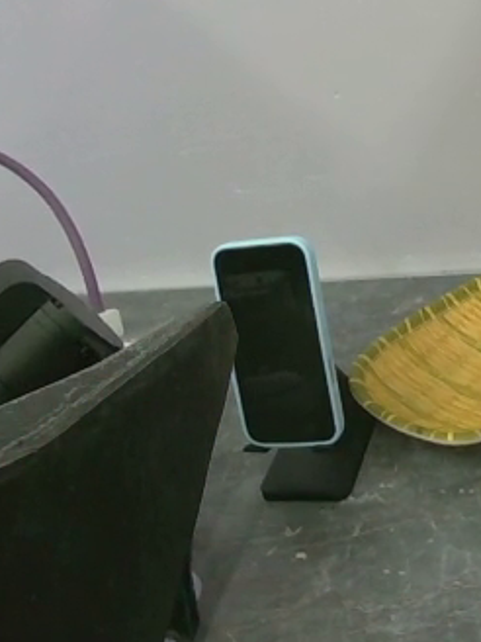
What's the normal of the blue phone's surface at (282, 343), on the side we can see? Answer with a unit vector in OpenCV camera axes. (-0.45, 0.35, -0.82)
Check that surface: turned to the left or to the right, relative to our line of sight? Left
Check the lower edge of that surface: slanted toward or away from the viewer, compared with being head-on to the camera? Away
